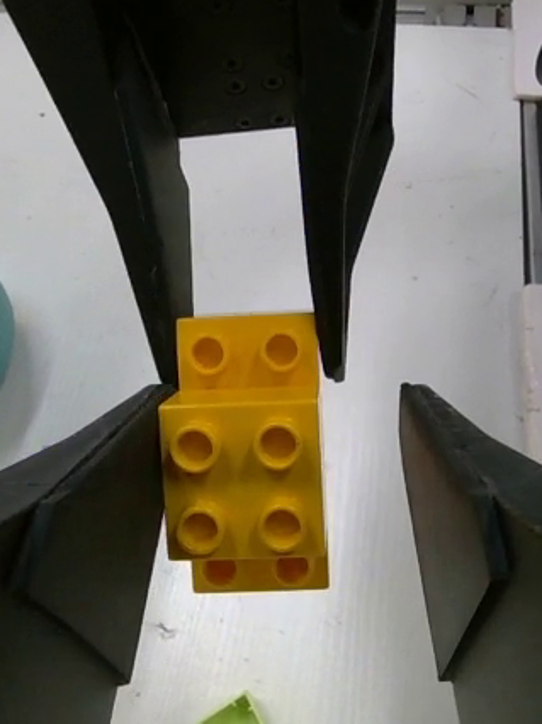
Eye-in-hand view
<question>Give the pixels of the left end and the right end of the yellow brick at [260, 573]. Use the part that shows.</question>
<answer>[192, 576] and [328, 571]</answer>
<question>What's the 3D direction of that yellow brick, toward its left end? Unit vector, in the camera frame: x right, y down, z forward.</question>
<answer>x=-1.00, y=0.04, z=0.07</answer>
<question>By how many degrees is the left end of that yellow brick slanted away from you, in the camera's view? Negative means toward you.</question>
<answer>6</answer>
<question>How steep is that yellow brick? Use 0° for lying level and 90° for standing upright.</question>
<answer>1 degree</answer>
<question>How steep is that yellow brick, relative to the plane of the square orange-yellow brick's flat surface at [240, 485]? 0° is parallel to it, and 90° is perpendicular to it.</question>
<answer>3 degrees</answer>
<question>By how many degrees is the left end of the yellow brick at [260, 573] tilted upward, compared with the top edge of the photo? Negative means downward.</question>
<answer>-2</answer>
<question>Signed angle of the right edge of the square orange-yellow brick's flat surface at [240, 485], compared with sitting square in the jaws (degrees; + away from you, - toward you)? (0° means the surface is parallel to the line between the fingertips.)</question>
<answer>-3</answer>
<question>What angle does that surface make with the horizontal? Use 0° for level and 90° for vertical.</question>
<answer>39 degrees</answer>
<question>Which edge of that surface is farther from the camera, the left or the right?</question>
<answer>left</answer>
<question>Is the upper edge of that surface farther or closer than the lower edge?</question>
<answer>closer</answer>
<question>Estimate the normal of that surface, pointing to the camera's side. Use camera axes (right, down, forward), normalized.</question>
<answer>x=-0.12, y=0.13, z=-0.98</answer>
